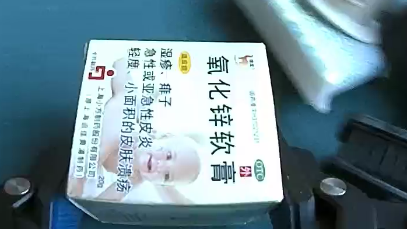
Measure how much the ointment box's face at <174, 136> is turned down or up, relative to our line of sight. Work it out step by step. Normal (right, down, forward): (0.05, -0.34, -0.94)
Result: 17 degrees up.
